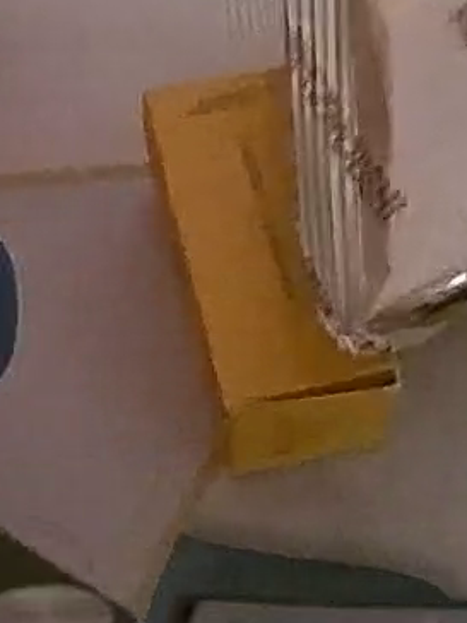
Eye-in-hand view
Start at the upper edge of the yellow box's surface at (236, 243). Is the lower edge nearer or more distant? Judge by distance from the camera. nearer
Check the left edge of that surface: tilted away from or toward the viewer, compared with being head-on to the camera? away
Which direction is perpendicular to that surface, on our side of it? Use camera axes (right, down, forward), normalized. x=-0.13, y=-0.45, z=-0.88
